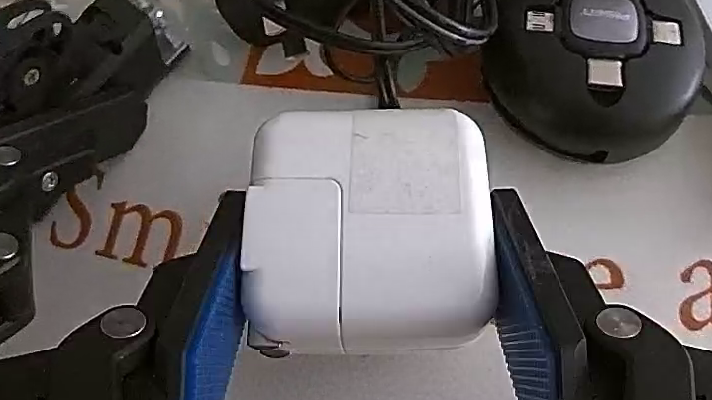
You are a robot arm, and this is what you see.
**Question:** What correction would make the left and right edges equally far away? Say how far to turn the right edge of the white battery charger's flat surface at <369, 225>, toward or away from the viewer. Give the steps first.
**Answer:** Normal (right, down, forward): x=-0.05, y=-0.36, z=-0.93
Result: turn it away from the viewer by 2 degrees

